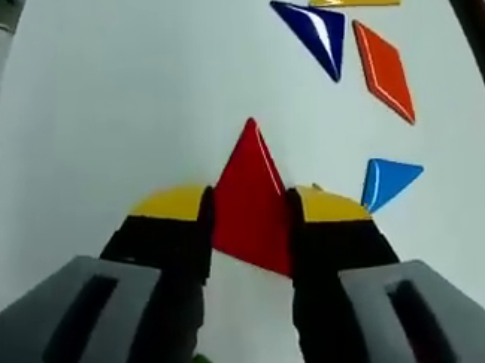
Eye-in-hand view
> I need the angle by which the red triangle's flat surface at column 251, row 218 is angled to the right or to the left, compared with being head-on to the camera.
Left by 1°
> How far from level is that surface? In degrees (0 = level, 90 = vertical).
2°
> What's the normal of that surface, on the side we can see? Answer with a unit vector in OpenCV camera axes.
x=-0.04, y=-0.09, z=-1.00
